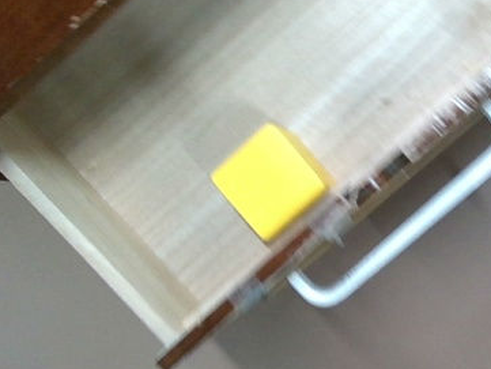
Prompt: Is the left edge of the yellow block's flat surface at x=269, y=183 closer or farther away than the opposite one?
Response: Farther away.

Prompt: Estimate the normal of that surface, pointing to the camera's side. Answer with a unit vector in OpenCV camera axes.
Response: [-0.36, -0.07, -0.93]

